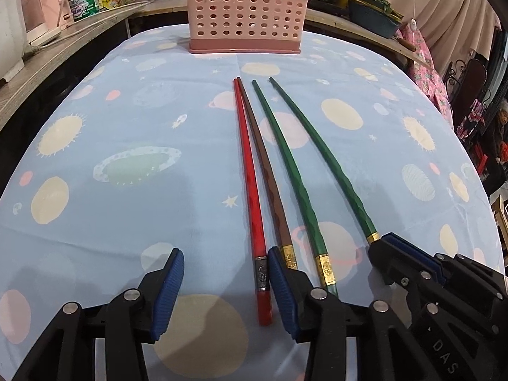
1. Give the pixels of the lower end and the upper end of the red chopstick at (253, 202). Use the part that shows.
(265, 326) and (235, 78)
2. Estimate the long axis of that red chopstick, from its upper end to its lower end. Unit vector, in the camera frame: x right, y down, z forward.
x=0.11, y=0.84, z=-0.52
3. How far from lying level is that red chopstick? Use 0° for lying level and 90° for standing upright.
0 degrees
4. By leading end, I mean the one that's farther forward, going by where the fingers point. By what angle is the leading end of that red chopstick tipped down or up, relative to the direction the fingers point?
44 degrees up
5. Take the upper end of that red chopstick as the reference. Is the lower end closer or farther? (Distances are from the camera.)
closer
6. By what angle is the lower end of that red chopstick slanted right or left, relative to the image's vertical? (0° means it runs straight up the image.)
7 degrees right
